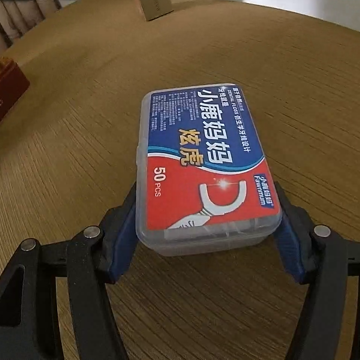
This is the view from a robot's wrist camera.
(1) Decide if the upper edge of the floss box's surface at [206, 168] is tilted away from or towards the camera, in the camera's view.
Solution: away
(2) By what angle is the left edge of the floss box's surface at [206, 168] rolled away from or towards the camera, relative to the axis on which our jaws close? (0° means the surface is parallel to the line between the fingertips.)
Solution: 0°
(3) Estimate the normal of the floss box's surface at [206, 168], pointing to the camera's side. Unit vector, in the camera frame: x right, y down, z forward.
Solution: x=-0.09, y=-0.46, z=-0.88
